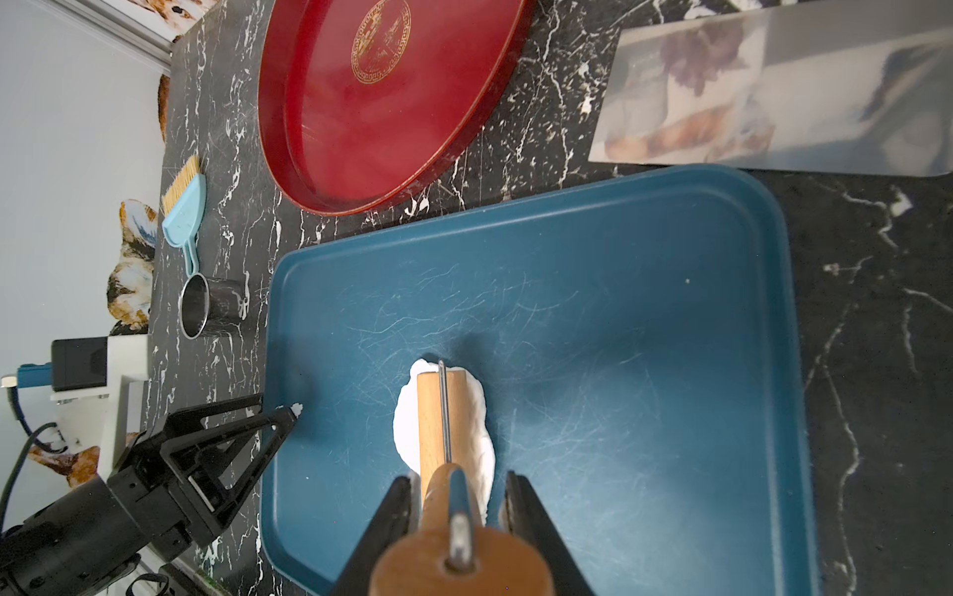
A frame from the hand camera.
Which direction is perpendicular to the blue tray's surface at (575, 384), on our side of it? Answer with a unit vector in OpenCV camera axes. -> x=-0.48, y=-0.10, z=-0.87
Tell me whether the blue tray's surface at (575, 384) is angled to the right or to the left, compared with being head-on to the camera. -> to the left
